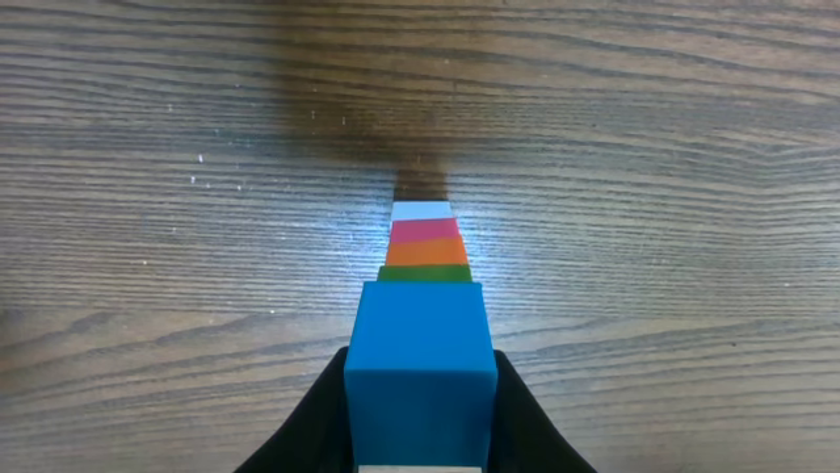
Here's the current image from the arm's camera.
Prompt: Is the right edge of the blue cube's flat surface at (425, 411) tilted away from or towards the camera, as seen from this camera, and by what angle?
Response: 0 degrees

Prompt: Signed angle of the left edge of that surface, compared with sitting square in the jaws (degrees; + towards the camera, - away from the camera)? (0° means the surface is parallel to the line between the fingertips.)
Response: 0

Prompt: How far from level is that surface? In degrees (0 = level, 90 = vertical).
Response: 3 degrees

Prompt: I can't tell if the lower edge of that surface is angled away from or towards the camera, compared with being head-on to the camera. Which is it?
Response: Away

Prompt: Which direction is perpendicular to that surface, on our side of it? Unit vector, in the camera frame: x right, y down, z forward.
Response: [-0.01, 0.32, -0.95]

